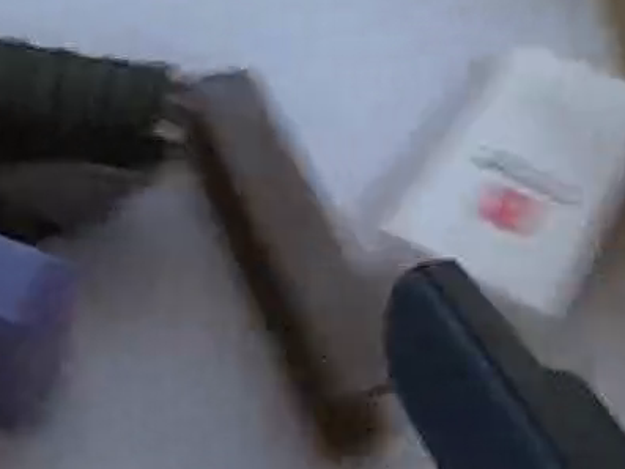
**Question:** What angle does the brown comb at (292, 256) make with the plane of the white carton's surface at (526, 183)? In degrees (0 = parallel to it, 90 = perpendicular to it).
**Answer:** 7 degrees

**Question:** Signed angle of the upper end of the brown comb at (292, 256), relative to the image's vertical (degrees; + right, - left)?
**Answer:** -23

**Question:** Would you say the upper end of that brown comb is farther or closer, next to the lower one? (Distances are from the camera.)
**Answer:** farther

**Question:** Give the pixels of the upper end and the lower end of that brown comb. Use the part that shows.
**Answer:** (206, 65) and (372, 448)

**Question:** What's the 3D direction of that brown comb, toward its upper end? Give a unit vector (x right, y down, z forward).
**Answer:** x=-0.39, y=-0.81, z=0.44

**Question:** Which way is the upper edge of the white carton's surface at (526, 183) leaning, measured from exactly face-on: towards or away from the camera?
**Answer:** away

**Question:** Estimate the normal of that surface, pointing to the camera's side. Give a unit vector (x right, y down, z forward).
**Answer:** x=0.12, y=-0.62, z=-0.77

